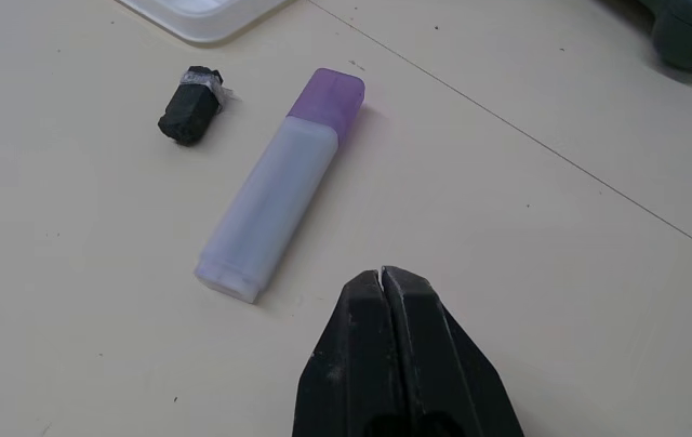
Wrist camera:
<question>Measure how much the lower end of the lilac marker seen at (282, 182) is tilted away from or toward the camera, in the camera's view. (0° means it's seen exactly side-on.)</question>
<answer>toward by 33°</answer>
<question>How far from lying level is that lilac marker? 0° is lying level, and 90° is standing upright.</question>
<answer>3°</answer>
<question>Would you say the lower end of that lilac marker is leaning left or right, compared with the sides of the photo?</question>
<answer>left</answer>
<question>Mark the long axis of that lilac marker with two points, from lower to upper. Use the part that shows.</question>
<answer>(222, 292) and (344, 69)</answer>
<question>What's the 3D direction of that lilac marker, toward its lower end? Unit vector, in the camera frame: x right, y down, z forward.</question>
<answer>(-0.35, 0.80, -0.49)</answer>
